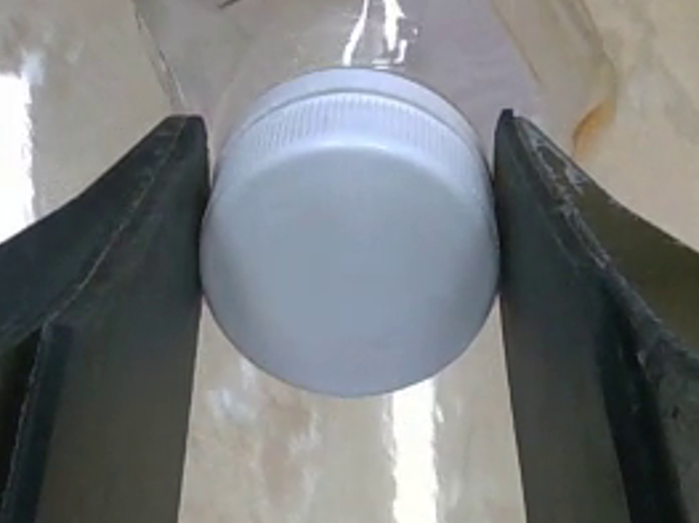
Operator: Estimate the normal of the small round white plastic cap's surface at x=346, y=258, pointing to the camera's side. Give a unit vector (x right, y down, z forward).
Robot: [0.00, 0.50, -0.87]
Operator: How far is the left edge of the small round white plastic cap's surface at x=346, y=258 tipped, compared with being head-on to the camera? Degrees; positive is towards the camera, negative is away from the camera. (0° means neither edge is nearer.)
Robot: 0
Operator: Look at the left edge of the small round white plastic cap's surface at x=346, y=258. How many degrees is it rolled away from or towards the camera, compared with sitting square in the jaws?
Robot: 1 degree towards
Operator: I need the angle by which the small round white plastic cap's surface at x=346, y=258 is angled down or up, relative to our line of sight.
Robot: 30 degrees down
